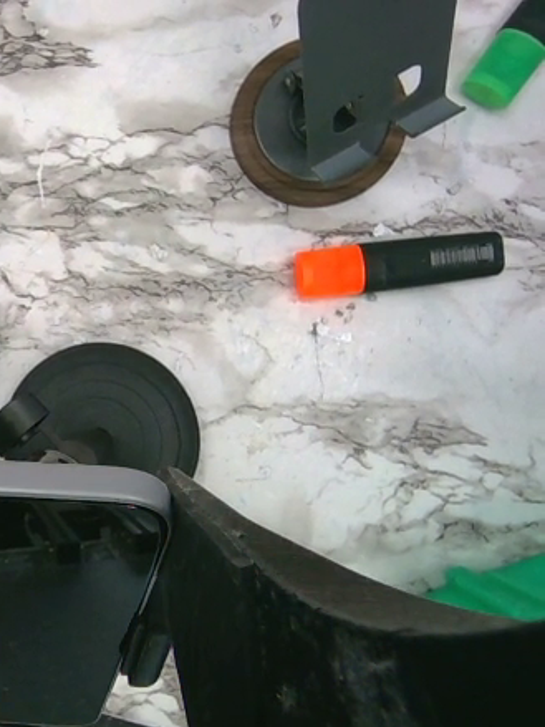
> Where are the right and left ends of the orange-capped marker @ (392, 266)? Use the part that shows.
(504, 251) and (295, 279)
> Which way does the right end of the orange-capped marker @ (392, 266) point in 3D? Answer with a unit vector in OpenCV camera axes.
(0.96, -0.12, 0.27)
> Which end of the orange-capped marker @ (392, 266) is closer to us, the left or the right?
the left end
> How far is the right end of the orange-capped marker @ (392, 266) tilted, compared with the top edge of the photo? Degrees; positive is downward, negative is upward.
-8
